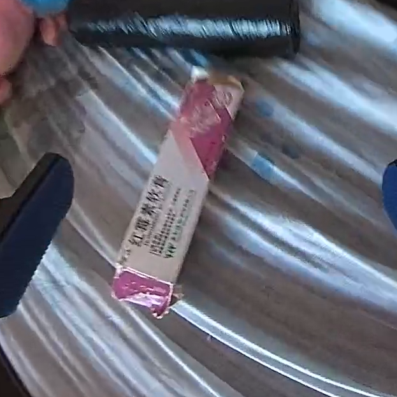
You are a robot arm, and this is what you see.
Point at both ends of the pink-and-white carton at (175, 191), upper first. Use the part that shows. (219, 72) and (132, 308)
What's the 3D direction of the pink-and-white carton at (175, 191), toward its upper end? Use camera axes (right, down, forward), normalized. [0.32, -0.93, 0.17]
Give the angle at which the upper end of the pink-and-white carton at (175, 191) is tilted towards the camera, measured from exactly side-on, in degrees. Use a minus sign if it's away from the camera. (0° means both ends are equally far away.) -11
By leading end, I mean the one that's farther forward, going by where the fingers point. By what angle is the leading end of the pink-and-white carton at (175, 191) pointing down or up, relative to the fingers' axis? up by 42°
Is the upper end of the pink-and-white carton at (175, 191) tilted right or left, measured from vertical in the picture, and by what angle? right by 20°
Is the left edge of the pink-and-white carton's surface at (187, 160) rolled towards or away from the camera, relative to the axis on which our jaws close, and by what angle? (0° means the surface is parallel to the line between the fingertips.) away from the camera by 4°
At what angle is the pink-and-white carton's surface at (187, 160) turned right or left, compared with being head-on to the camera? left by 8°
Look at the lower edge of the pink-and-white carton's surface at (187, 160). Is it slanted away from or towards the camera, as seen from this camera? towards the camera
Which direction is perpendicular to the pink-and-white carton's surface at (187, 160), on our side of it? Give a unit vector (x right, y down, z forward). [-0.11, -0.19, -0.98]
